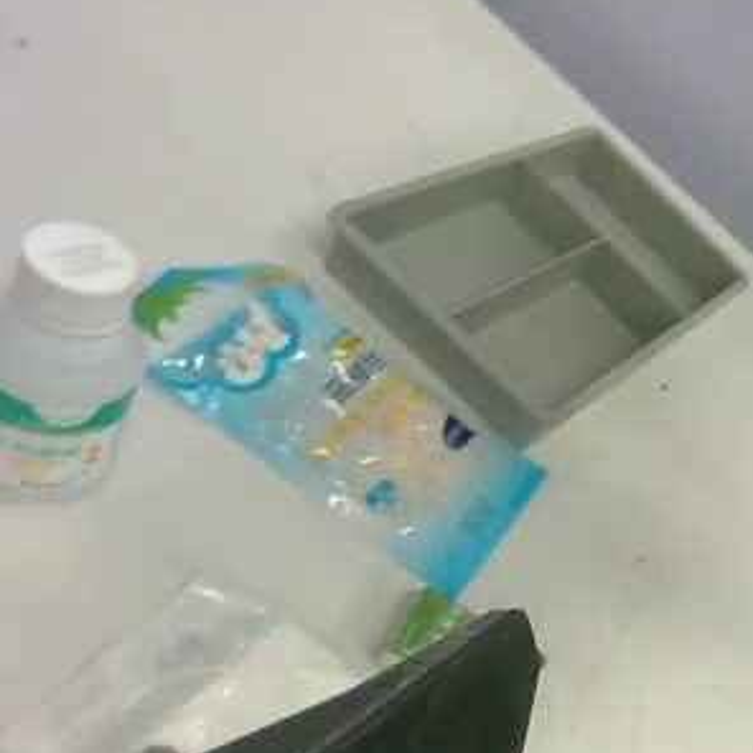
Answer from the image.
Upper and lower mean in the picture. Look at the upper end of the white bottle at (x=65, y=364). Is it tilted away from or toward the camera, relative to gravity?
away

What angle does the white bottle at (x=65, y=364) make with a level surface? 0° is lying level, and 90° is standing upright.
76°

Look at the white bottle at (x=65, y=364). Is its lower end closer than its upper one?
no

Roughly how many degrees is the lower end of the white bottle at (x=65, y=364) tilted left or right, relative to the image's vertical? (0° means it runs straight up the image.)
7° left

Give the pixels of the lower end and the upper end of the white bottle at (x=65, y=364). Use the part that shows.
(x=49, y=503) and (x=82, y=223)

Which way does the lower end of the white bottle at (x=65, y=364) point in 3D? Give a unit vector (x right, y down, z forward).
x=-0.25, y=0.79, z=0.56

